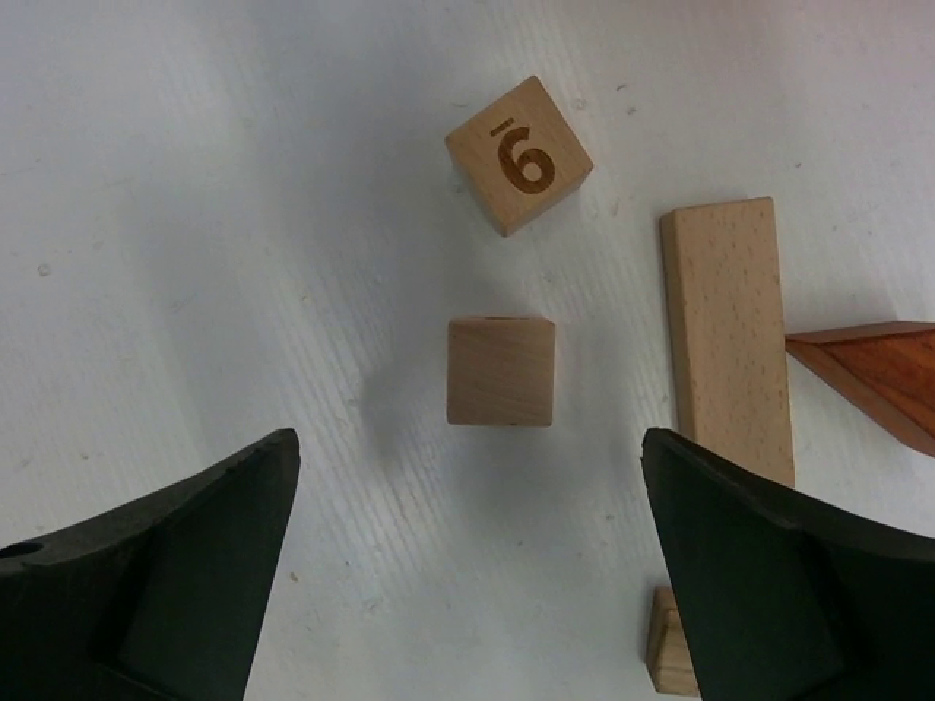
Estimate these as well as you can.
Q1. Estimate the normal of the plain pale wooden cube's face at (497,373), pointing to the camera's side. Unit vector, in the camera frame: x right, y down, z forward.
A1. (-0.05, 0.08, -1.00)

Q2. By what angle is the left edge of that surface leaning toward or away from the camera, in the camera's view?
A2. 0 deg.

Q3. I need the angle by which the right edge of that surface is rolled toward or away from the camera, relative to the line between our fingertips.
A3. Toward by 2 deg.

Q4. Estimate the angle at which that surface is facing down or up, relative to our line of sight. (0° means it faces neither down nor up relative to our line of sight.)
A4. Down by 7 deg.

